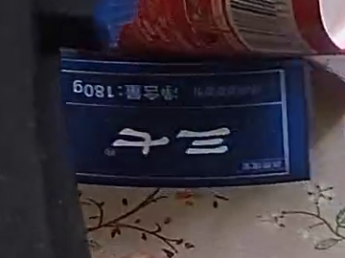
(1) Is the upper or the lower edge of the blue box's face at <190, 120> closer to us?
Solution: the upper edge
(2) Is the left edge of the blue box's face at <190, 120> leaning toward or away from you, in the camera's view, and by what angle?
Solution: 0°
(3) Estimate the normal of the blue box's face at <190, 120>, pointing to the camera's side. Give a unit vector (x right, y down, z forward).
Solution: x=-0.03, y=0.37, z=-0.93
